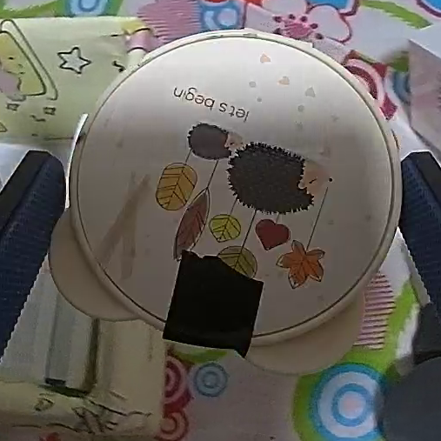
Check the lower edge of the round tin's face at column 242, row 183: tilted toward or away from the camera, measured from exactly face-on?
toward

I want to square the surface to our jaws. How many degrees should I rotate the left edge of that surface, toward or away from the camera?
turn it 2° toward the camera

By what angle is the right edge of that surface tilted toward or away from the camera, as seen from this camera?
0°

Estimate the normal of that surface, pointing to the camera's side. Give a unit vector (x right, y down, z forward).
(-0.04, -0.19, -0.98)

